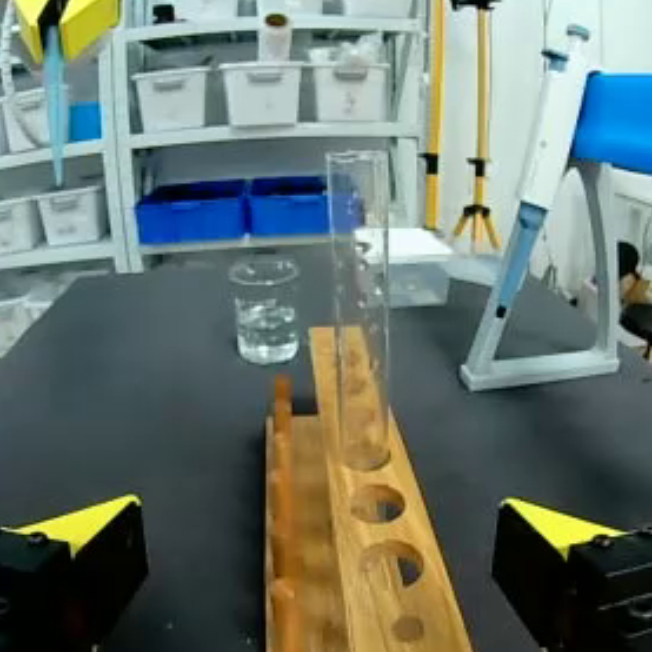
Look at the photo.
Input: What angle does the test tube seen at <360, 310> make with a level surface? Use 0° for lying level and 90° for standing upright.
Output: 85 degrees
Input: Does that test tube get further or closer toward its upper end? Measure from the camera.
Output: Closer
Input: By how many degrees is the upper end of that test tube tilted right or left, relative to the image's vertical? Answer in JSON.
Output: {"direction": "left", "degrees": 3}
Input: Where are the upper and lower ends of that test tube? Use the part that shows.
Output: <352, 151> and <366, 469>
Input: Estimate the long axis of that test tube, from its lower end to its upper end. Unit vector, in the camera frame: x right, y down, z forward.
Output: (-0.07, -0.93, -0.35)
